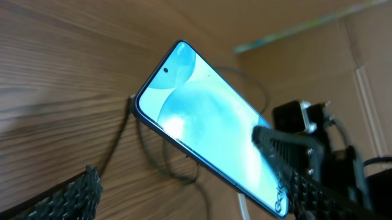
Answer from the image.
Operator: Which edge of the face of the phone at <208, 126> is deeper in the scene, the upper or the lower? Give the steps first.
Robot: Normal (right, down, forward): (0.57, -0.25, -0.78)
Result: Upper.
